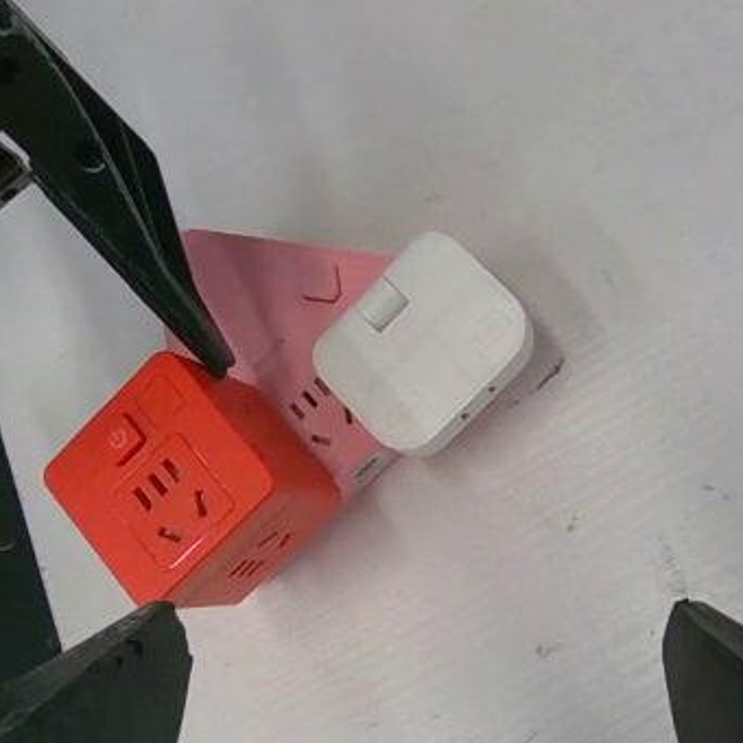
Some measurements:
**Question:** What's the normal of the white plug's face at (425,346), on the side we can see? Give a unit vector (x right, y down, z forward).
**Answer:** [-0.39, -0.26, -0.88]

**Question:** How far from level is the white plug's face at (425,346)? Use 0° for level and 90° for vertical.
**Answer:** 6°.

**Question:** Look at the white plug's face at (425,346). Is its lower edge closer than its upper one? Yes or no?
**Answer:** Yes.

